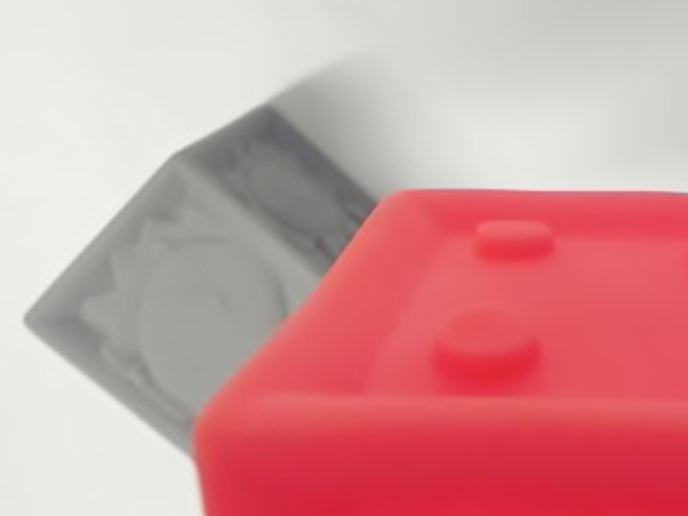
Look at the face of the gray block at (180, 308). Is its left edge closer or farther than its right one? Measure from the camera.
Farther.
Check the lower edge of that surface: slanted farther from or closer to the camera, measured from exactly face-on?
Farther.
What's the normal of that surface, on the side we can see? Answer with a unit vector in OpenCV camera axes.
x=-0.28, y=0.33, z=-0.90
